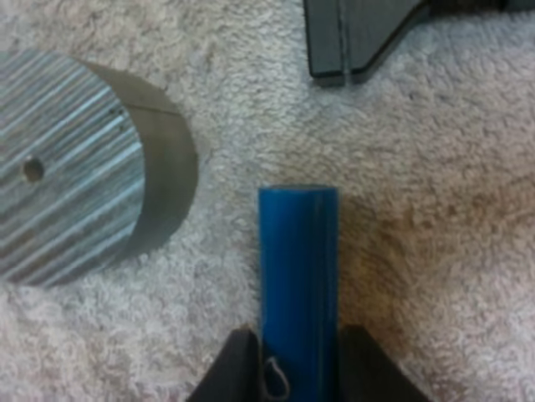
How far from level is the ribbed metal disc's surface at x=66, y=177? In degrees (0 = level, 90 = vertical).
1 degree

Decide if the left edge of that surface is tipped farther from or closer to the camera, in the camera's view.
farther

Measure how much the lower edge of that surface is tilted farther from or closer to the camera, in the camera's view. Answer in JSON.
{"direction": "farther", "degrees": 3}

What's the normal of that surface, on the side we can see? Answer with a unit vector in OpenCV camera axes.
(-0.21, 0.09, -0.97)

